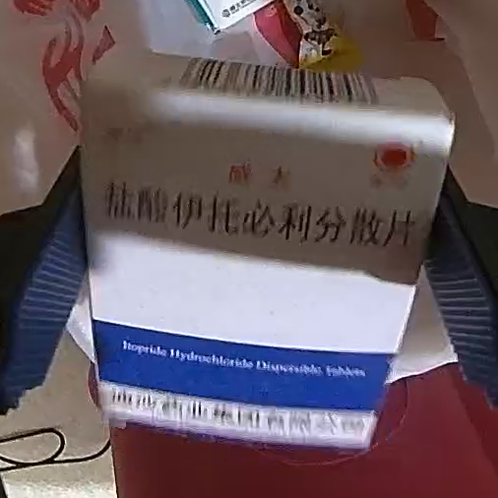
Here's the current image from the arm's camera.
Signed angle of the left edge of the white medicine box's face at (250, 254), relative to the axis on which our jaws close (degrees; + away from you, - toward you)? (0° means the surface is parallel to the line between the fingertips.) 5
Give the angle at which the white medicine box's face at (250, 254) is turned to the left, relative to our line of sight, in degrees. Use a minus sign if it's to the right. 5
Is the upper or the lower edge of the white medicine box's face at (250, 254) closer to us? upper
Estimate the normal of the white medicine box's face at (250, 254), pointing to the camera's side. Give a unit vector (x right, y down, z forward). [-0.08, 0.47, -0.88]
